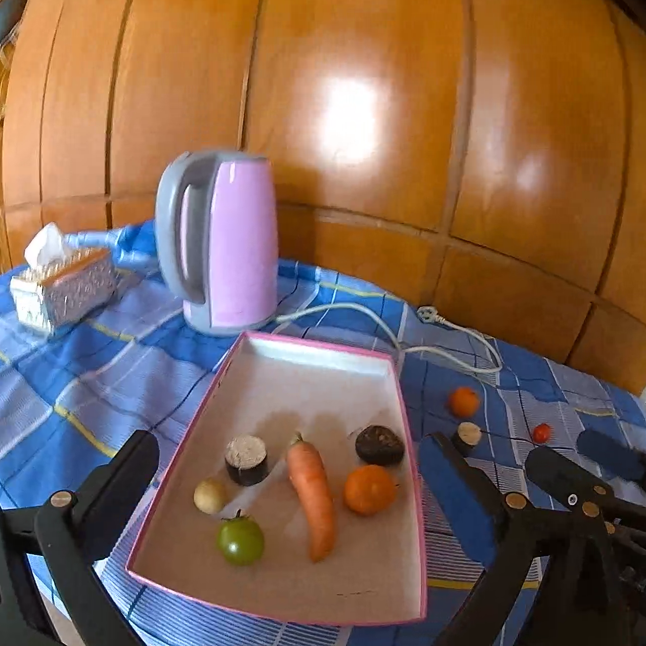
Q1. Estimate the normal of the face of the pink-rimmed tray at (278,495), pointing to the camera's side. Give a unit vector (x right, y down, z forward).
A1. (0.17, -0.87, -0.46)

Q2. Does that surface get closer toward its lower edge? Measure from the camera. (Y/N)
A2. Y

